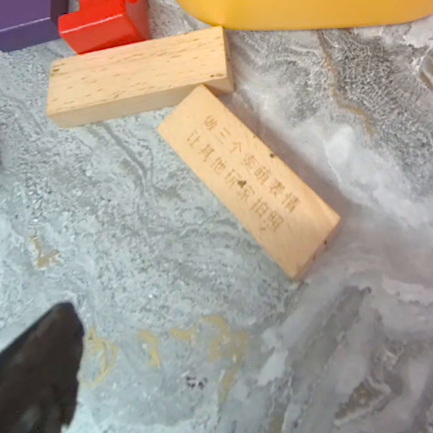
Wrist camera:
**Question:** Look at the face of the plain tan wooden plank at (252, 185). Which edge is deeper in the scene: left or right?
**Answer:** The left edge.

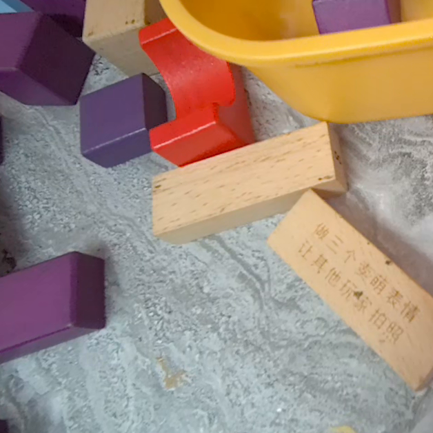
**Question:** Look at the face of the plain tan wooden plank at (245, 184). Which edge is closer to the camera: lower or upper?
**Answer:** The lower edge.

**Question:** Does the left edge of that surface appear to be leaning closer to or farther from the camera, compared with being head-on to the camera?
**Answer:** Farther from the camera.

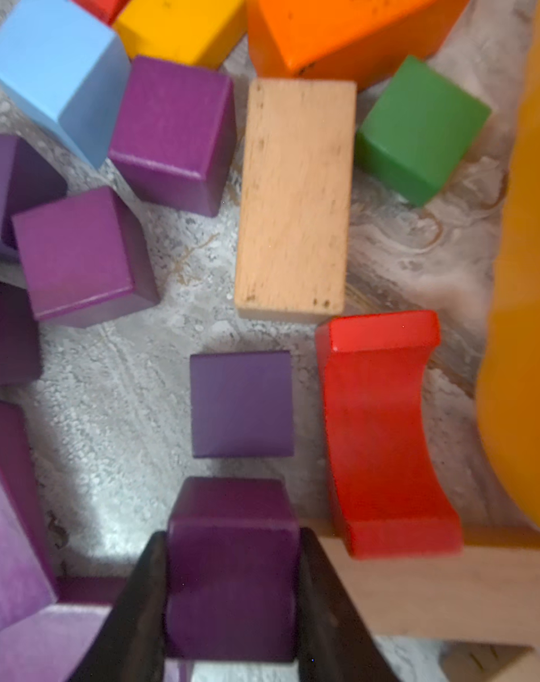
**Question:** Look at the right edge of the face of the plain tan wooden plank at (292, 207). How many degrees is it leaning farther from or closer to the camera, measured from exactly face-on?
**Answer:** 5 deg farther from the camera.

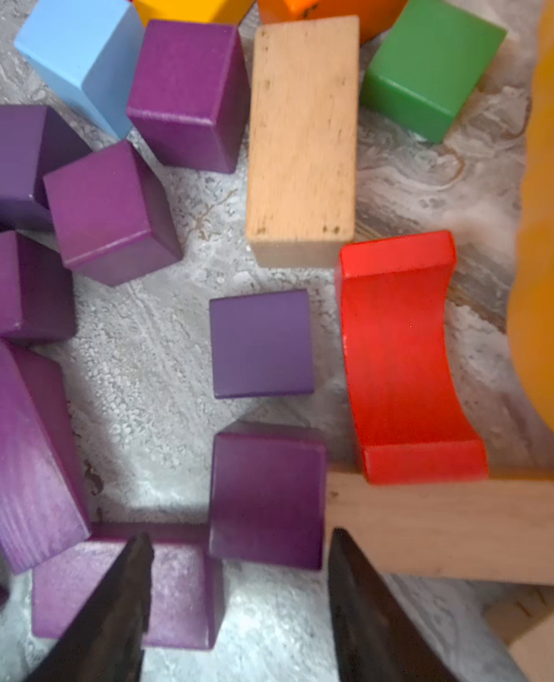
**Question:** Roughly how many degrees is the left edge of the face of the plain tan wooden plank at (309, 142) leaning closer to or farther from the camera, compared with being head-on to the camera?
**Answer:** 1 deg farther from the camera.

